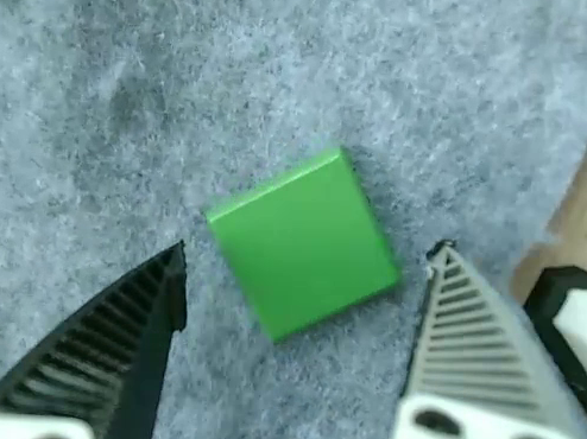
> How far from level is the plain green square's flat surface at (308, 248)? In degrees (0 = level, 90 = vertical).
2°.
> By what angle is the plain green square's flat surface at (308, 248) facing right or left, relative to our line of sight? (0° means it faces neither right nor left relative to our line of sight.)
4° right.
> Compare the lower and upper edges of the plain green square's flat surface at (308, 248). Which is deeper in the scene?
Lower.
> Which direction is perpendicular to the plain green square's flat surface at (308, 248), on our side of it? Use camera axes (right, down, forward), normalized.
x=0.05, y=0.20, z=-0.98
